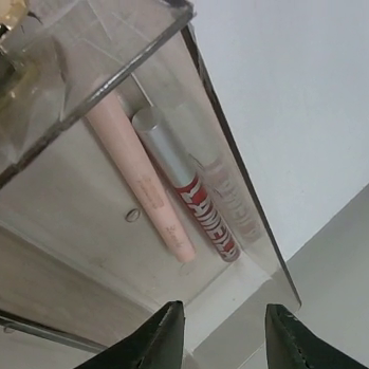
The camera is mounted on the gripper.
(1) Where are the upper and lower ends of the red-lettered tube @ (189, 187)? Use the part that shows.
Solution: (140, 110) and (235, 259)
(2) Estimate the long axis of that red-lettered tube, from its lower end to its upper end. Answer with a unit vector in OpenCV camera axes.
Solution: [-0.34, -0.53, -0.77]
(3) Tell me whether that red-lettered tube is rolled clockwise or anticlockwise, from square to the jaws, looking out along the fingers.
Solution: anticlockwise
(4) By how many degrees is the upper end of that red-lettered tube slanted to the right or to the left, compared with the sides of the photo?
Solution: to the left by 32 degrees
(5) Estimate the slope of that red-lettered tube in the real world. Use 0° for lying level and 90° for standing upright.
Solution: 0 degrees
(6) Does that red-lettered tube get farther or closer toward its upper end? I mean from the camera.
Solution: closer
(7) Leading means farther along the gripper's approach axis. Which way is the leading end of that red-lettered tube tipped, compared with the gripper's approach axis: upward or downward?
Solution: downward
